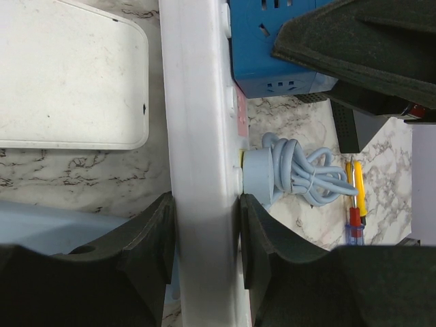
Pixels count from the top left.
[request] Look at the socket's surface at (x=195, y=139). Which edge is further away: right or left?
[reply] Left
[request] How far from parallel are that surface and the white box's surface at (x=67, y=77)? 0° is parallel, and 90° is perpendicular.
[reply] 51 degrees
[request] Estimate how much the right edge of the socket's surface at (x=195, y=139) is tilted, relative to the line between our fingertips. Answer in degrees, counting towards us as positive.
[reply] 10
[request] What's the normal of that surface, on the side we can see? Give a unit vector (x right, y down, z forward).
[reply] x=-0.18, y=0.02, z=-0.98
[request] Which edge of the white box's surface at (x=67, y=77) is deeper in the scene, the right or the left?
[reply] Right
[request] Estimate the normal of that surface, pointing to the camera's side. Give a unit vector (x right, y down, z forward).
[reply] x=0.65, y=0.01, z=-0.76
